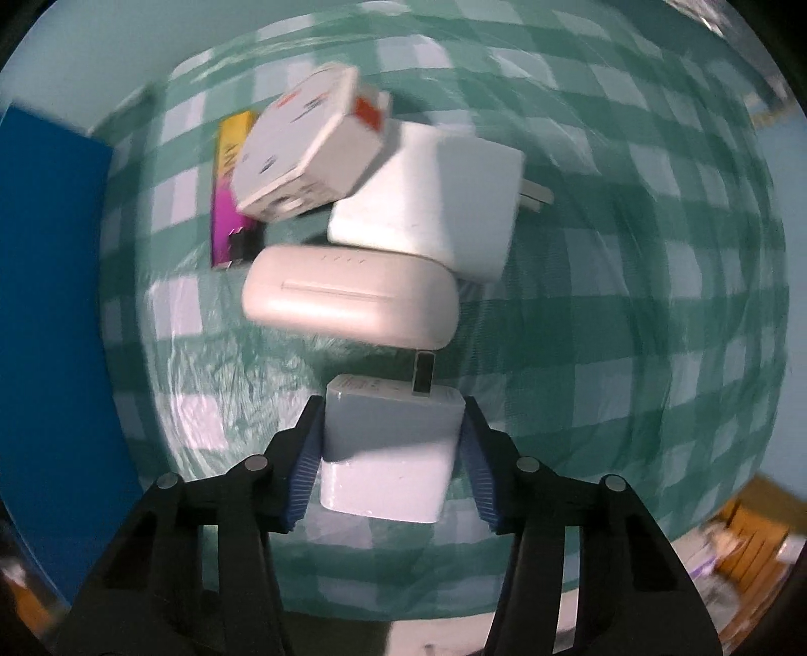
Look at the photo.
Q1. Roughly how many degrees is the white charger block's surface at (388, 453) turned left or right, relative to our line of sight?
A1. 4 deg left

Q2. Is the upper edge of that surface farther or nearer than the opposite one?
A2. nearer

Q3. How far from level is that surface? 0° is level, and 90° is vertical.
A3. 2 deg

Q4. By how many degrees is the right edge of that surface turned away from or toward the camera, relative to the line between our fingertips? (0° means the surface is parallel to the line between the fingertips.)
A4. 3 deg toward the camera

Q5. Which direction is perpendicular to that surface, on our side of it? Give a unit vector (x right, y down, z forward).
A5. x=-0.01, y=0.08, z=-1.00

